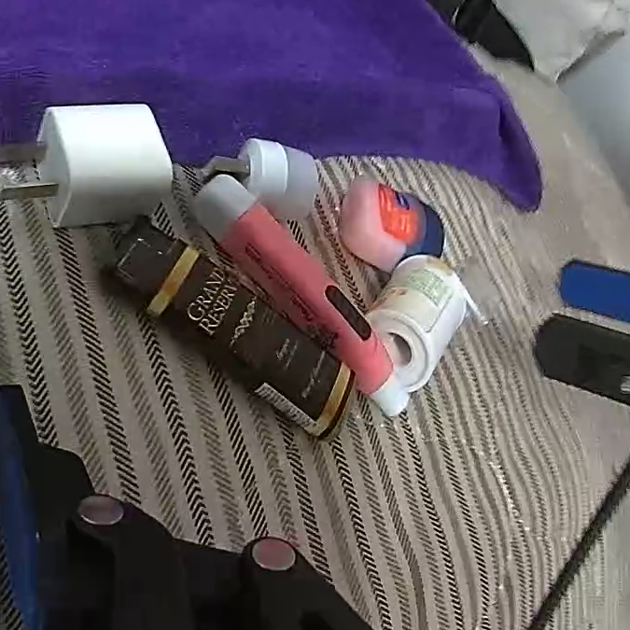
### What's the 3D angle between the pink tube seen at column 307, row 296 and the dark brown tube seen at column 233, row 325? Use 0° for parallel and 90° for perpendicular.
10°

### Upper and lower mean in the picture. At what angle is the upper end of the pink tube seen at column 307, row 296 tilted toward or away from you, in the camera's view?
toward me by 5°

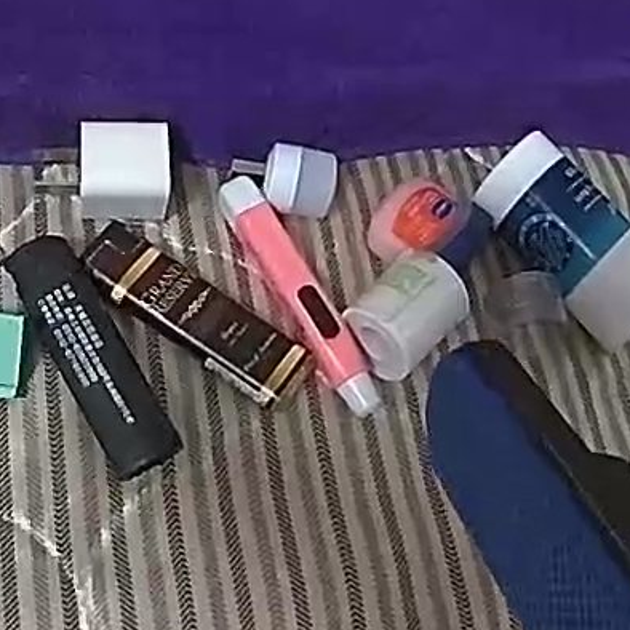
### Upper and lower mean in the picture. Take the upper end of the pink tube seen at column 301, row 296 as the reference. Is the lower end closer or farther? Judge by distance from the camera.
closer

